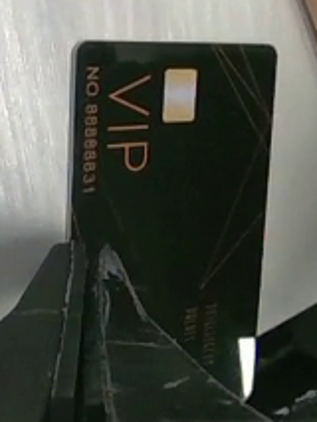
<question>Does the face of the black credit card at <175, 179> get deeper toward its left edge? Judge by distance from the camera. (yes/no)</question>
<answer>No.</answer>
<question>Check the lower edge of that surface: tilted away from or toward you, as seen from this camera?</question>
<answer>Away from me.</answer>
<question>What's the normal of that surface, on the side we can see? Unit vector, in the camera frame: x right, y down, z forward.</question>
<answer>(0.62, 0.23, -0.75)</answer>
